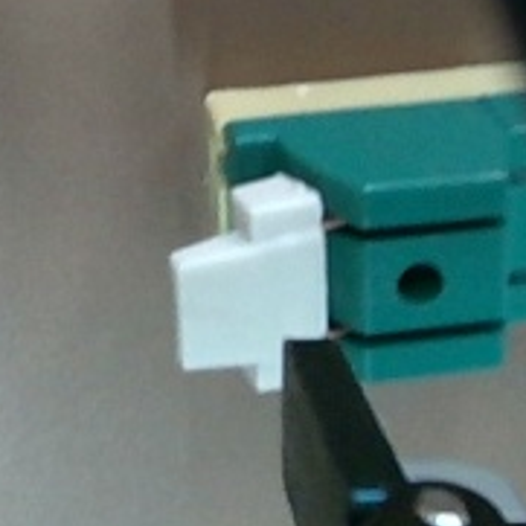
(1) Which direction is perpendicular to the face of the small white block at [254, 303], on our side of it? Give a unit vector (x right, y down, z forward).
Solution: (0.22, 0.43, -0.88)
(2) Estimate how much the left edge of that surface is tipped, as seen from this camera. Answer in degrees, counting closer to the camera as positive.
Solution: 14
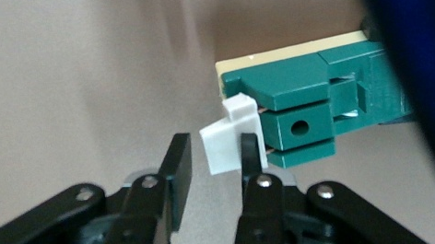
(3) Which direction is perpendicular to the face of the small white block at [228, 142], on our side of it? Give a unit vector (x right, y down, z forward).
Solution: (0.11, 0.38, -0.92)
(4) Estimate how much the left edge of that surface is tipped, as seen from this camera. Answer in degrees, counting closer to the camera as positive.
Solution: 9
